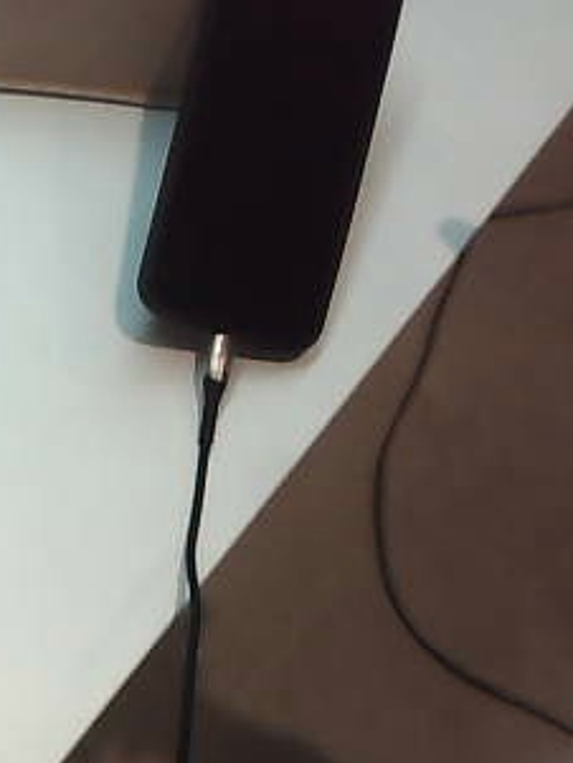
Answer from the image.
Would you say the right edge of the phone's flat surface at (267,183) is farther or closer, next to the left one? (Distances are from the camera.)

Farther.

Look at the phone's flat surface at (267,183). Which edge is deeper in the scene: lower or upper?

Upper.

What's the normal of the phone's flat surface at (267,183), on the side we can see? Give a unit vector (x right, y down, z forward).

x=0.54, y=-0.12, z=-0.83

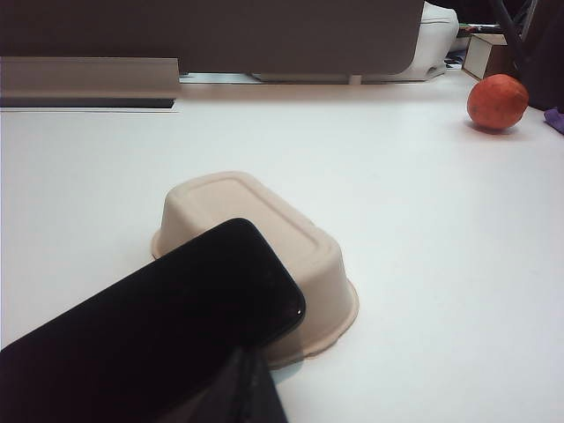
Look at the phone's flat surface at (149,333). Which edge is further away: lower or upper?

Upper.

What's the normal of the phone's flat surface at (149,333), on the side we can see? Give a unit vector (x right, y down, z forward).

x=-0.08, y=-0.55, z=-0.83

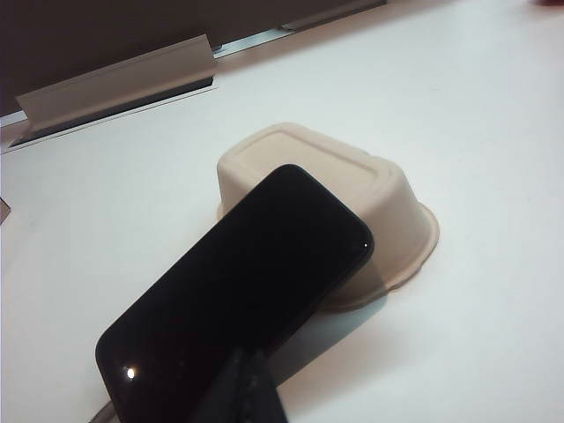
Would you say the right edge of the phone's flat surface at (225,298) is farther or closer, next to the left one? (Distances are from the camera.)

Closer.

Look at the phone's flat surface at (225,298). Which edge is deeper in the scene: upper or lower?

Upper.

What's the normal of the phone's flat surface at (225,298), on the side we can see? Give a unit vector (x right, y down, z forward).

x=-0.36, y=-0.42, z=-0.83

